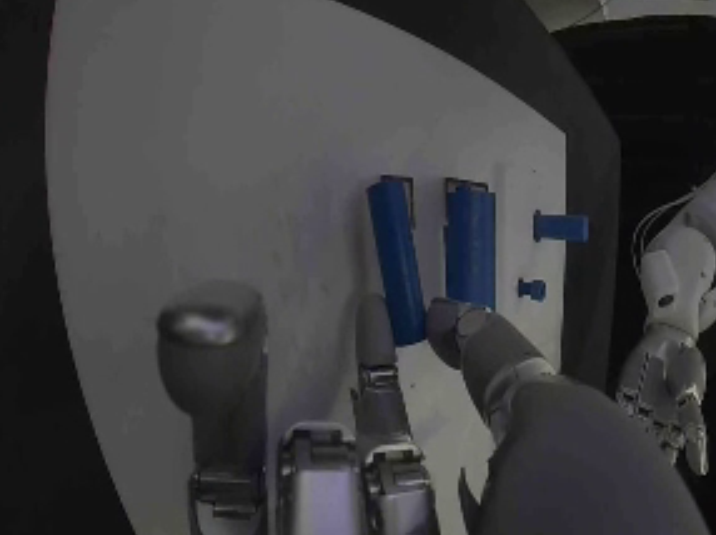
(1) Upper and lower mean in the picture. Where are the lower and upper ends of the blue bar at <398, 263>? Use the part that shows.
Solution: <411, 344> and <385, 180>
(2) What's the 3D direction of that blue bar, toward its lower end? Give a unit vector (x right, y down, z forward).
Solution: x=0.21, y=0.98, z=0.00
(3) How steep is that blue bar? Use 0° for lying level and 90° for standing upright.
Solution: 6°.
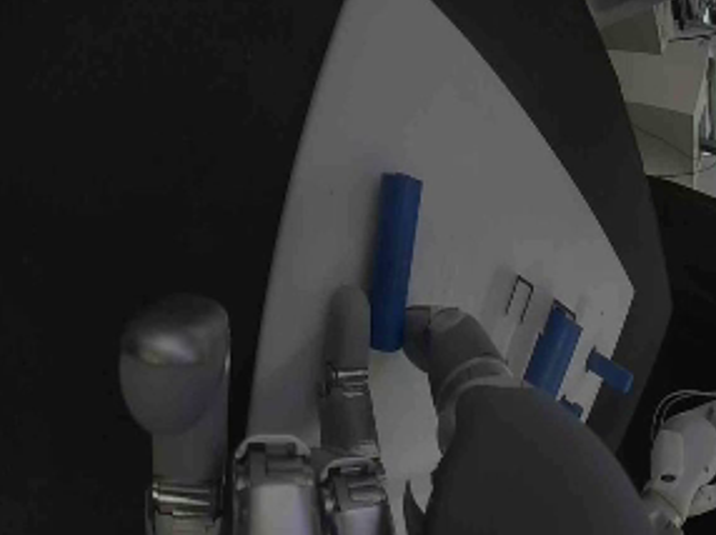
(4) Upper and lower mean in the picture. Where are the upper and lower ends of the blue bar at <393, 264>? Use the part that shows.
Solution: <402, 175> and <384, 351>
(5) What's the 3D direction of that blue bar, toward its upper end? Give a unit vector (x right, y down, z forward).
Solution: x=0.08, y=-0.97, z=-0.24
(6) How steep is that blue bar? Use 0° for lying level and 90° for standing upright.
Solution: 1°.
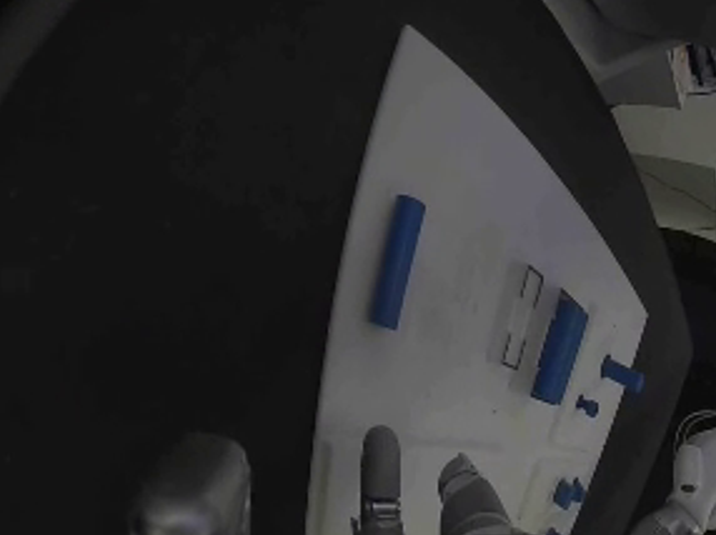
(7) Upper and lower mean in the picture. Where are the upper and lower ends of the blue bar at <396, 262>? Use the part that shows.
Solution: <412, 197> and <382, 327>
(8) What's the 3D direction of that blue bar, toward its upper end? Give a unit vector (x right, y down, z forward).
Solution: x=0.24, y=-0.97, z=0.08
